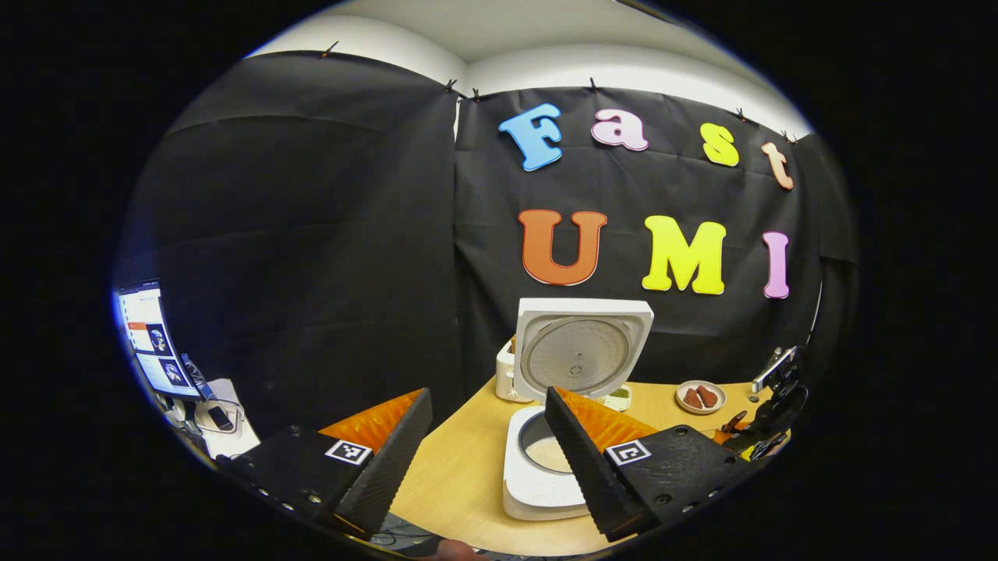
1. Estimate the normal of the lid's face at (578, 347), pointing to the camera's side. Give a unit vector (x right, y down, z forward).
x=-0.09, y=0.38, z=-0.92
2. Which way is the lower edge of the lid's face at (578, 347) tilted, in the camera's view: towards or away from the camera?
Away from the camera
